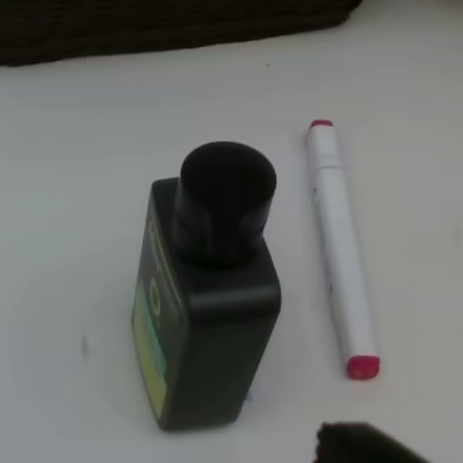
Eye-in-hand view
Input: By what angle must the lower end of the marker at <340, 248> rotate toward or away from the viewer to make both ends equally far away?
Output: turn it away from the viewer by 37 degrees
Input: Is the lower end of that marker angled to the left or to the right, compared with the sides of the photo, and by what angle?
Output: to the right by 11 degrees
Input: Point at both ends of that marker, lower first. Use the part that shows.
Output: <365, 378> and <317, 120>
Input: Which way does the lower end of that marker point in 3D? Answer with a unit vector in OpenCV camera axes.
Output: [0.07, 0.79, -0.61]
